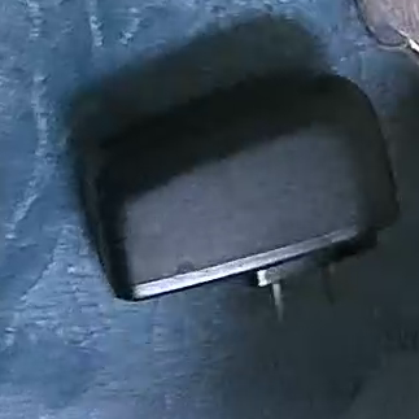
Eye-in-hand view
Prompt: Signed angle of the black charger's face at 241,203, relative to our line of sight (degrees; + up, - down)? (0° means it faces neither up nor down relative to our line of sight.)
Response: -15

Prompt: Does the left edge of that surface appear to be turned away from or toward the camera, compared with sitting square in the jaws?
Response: toward the camera

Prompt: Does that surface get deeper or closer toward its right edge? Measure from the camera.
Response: deeper

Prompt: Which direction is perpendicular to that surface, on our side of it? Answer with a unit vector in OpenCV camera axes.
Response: (0.24, 0.26, -0.93)

